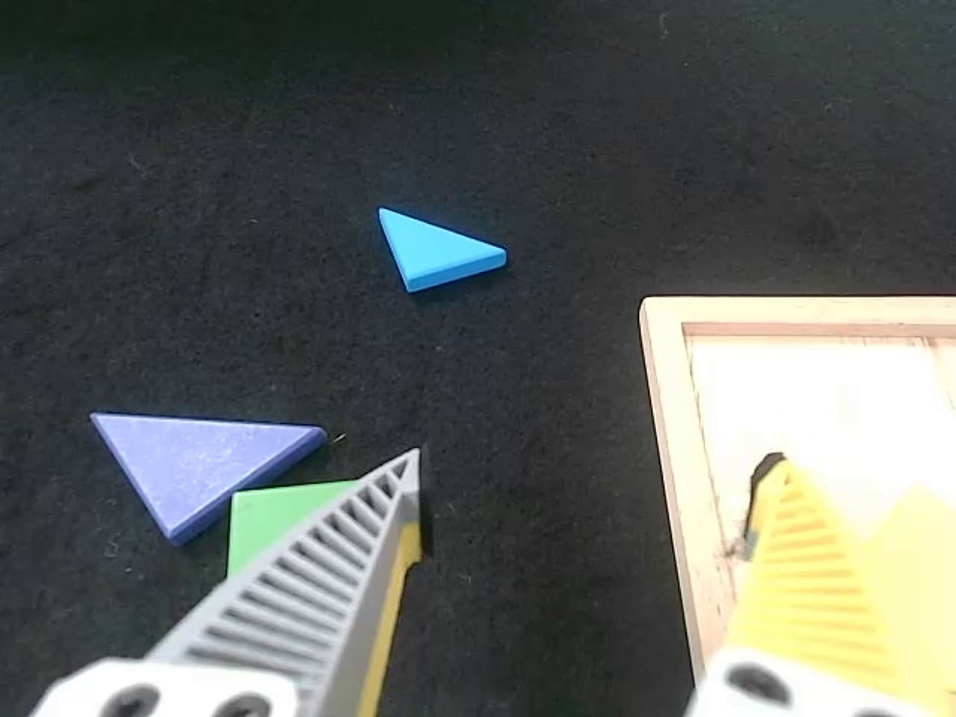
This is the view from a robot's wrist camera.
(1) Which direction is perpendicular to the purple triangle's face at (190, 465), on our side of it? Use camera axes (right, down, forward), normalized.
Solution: [0.02, -0.50, -0.87]
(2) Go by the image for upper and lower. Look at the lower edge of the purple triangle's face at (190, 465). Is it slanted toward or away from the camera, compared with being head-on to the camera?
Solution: Toward the camera
